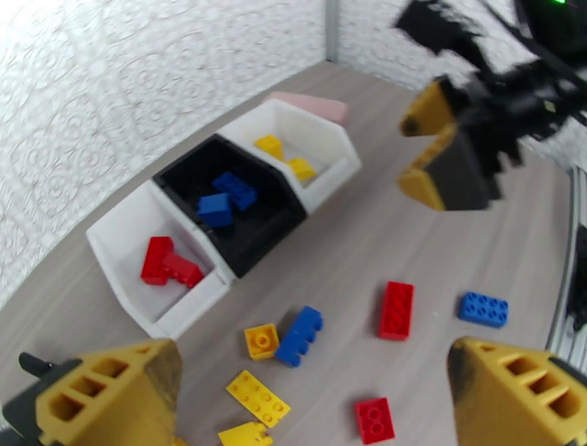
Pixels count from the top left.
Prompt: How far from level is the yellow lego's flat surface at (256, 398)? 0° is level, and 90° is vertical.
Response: 1 deg

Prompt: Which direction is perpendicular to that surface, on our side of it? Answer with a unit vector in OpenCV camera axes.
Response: (-0.05, -0.62, -0.79)

